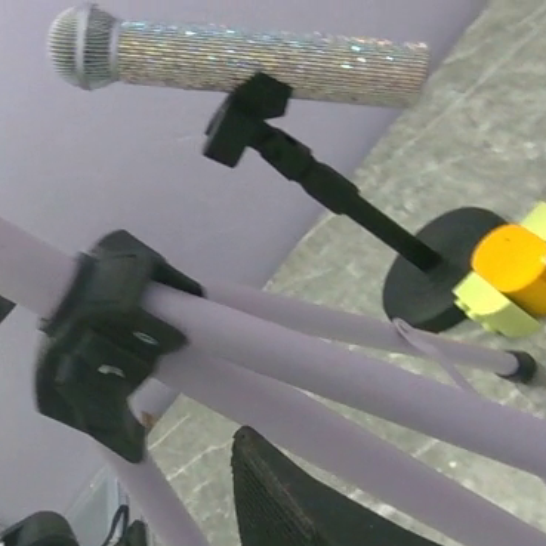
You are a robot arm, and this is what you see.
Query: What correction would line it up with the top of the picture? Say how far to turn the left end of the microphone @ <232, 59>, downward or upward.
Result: turn it 5° down
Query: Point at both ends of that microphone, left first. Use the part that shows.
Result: <47, 45> and <427, 75>
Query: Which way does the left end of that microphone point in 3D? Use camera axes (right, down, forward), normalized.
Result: [-0.99, -0.13, -0.06]
